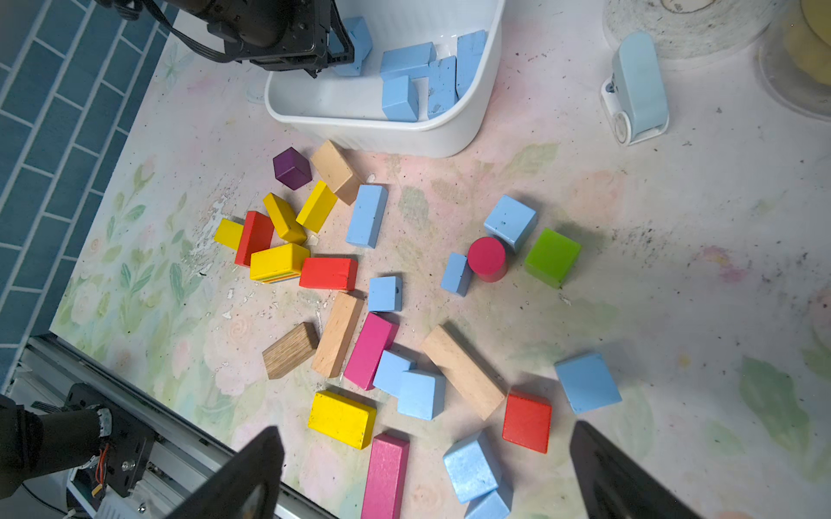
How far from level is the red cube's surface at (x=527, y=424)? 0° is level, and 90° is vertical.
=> 2°
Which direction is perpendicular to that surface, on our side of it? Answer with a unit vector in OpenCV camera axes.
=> (-0.37, -0.21, -0.91)
